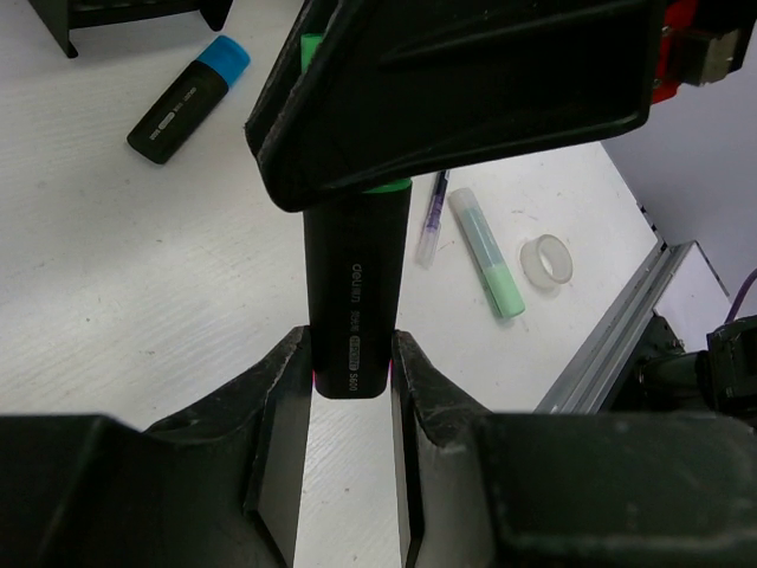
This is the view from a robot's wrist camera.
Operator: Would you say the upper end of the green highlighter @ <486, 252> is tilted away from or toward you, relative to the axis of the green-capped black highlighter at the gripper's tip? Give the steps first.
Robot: Ends: upper <459, 189>; lower <513, 317>
Axis, lower to upper (right, down, forward): (-0.36, -0.92, 0.14)
Other ends: upper <357, 176>; lower <349, 399>
Other axis, lower to upper: (0.06, -0.89, -0.46)
Result: away
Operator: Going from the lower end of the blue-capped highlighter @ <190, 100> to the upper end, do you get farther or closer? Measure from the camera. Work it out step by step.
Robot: Ends: upper <240, 45>; lower <142, 155>
Axis, lower to upper (right, down, forward): (0.37, -0.80, 0.47)
Result: farther
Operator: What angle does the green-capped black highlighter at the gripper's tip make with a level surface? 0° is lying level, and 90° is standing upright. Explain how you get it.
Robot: Ends: lower <349, 399>; upper <357, 176>
Axis, upper to lower (right, down, forward): (-0.06, 0.89, 0.46)
Up: (0.54, -0.29, -0.79)
Result: 41°
